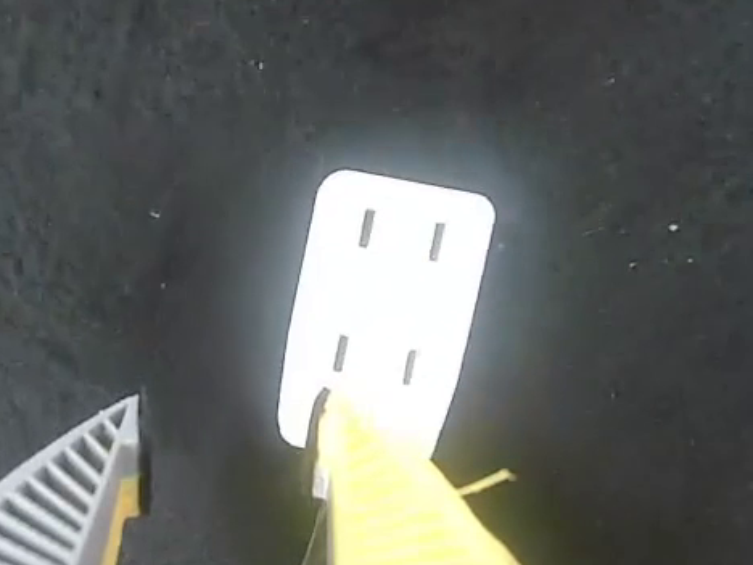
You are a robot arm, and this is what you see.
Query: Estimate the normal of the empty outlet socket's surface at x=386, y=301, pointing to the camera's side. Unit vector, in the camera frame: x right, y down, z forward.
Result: [0.16, -0.04, -0.99]
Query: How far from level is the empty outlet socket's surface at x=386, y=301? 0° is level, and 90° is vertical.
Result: 3 degrees
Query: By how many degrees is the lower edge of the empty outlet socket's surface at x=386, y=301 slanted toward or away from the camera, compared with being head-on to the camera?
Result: 1 degree toward the camera
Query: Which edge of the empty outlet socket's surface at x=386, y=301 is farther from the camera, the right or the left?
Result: the right edge
